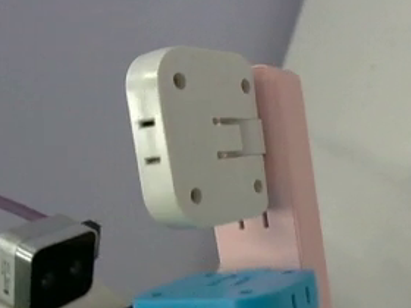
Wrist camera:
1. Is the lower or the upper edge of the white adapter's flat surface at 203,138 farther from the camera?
Upper
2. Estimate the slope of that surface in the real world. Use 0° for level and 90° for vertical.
75°
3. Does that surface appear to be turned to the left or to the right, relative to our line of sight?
Right
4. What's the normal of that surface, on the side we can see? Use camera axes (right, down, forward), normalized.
x=0.63, y=-0.16, z=-0.76
